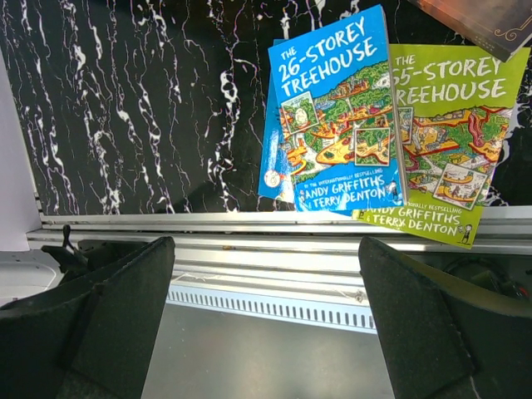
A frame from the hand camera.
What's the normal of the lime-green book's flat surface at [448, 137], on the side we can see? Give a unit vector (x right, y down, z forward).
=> (-0.47, 0.19, -0.86)
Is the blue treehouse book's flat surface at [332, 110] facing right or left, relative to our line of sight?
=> Left
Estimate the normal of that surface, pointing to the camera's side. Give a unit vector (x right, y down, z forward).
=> (-0.54, 0.19, -0.82)
